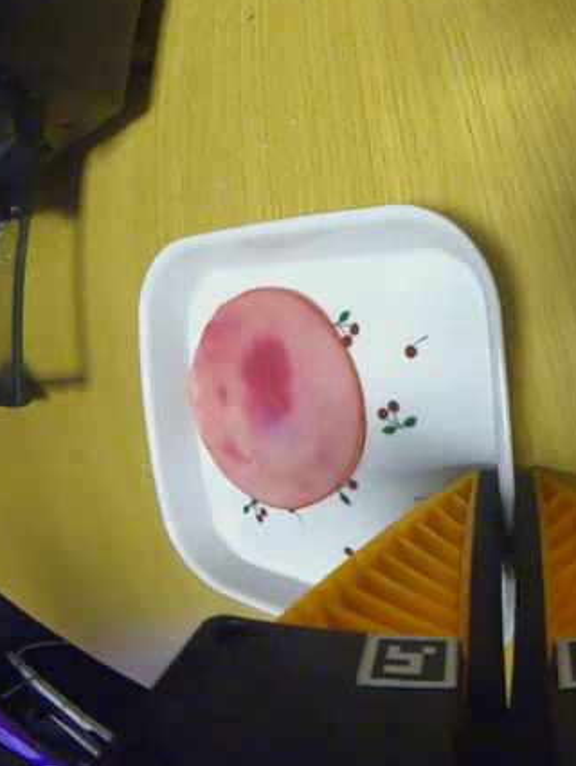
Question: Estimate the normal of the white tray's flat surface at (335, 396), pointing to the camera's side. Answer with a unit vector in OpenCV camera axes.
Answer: x=-0.65, y=0.12, z=-0.75

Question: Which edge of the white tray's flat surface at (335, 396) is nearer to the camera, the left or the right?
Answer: right

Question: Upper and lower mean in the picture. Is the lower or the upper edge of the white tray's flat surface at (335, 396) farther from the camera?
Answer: lower

